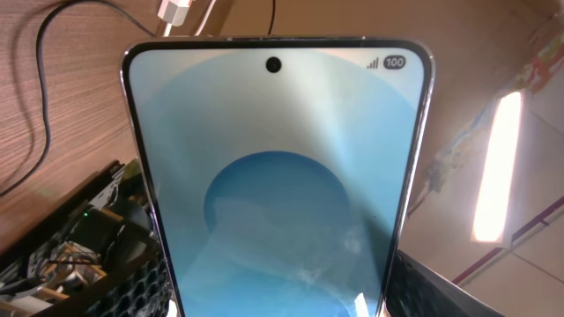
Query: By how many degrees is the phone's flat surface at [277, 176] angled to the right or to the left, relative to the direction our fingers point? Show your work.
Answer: Normal (right, down, forward): (-0.02, 0.39, -0.92)
Fingers: (0.00, -0.44, 0.90)
Result: Left by 1 deg
